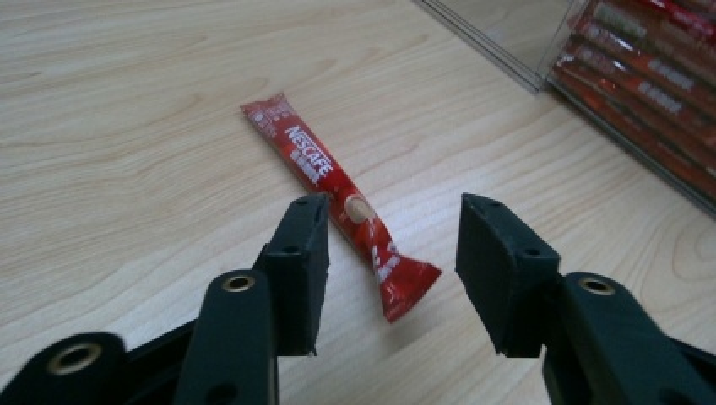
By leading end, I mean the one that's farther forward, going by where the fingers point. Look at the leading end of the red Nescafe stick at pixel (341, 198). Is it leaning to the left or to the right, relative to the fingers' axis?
Left

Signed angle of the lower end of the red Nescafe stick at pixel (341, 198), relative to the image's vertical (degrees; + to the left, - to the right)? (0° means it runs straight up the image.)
-38

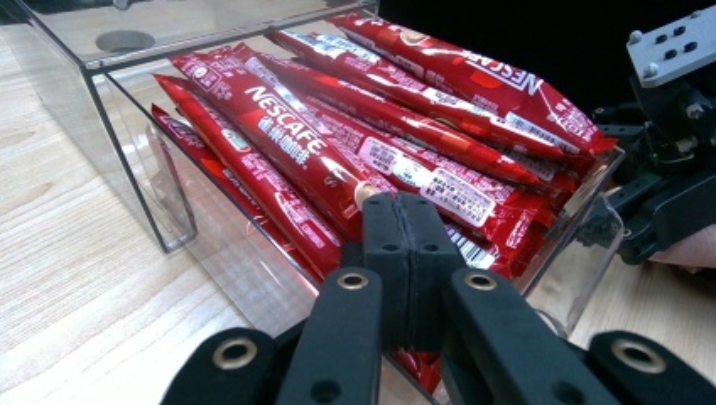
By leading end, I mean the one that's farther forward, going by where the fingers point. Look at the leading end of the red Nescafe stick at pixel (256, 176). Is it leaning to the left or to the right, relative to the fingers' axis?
Left

